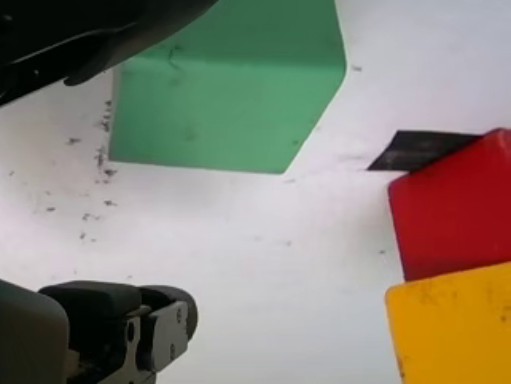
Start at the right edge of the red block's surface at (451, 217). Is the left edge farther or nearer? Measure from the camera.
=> Farther.
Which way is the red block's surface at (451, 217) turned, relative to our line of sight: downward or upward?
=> Up.
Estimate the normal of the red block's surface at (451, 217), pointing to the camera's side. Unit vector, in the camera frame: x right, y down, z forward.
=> (-0.83, -0.25, -0.50)
